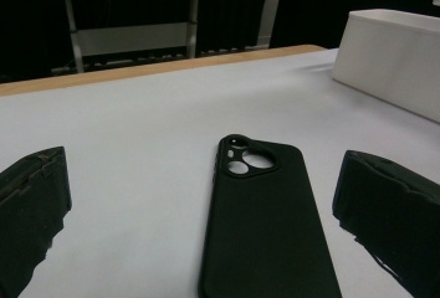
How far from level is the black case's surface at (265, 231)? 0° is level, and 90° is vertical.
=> 0 degrees.
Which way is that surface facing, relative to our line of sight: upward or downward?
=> Up.
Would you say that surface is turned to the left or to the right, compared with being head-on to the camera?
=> Right.
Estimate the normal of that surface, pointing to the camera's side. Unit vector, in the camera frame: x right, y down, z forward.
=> (0.13, -0.80, -0.58)
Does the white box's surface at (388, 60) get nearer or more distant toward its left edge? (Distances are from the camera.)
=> More distant.
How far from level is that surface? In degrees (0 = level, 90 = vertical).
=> 87 degrees.
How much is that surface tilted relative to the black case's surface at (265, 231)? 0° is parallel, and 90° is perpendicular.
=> 87 degrees.
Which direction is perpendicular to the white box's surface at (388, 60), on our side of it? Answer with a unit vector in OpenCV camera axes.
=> (-0.81, 0.30, -0.50)
